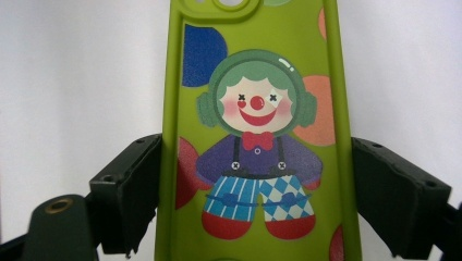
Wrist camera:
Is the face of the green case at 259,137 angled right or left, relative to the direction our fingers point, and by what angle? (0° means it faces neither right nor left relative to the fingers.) 0 deg.
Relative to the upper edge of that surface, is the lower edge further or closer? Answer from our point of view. Closer.
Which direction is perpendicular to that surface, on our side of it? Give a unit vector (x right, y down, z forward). [0.00, -0.21, -0.98]
